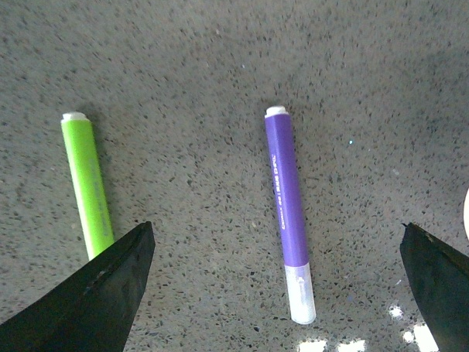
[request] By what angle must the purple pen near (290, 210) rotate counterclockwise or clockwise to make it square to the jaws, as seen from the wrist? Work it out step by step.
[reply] Ends: upper (274, 106); lower (306, 323)
Axis, lower to upper (right, down, forward): [-0.14, -0.99, -0.01]
Fingers: [0.03, -0.51, 0.86]
Result: Turn it clockwise by 11 deg.
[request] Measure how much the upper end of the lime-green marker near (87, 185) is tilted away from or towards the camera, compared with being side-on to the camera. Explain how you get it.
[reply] Ends: upper (73, 112); lower (102, 256)
Axis, lower to upper (right, down, forward): [-0.20, -0.98, -0.01]
Result: Away from the camera by 3 deg.
